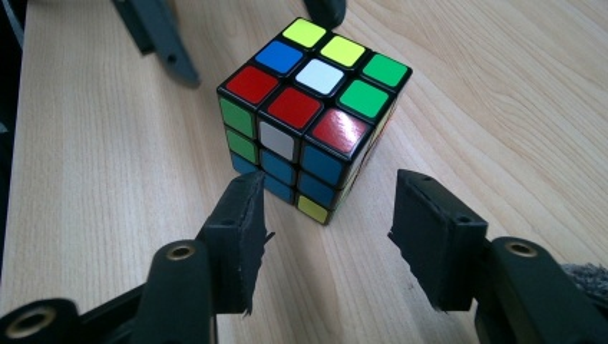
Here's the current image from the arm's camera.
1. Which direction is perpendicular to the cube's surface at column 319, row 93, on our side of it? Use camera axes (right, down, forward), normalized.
(0.06, -0.48, -0.88)
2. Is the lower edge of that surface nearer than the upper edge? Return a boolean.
True
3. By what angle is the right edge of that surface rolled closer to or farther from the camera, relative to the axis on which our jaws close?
3 degrees farther from the camera.
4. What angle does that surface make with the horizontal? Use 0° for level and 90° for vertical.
2 degrees.
